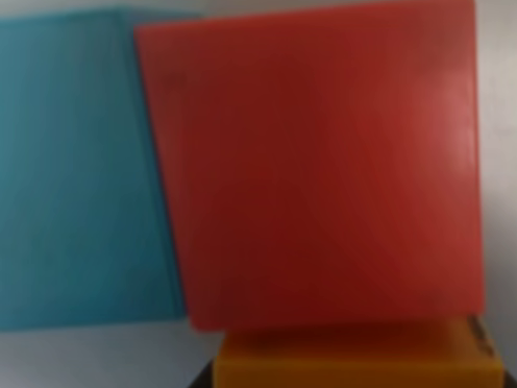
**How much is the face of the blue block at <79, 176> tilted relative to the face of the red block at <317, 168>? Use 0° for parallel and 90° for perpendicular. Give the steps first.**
Normal (right, down, forward): [-0.17, 0.21, -0.96]
Other normal: [-0.17, 0.26, -0.95]
Result: 3 degrees.

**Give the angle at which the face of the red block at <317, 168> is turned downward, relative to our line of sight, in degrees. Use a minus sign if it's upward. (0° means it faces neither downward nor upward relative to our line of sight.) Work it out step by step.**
Normal (right, down, forward): [-0.17, 0.26, -0.95]
Result: 13

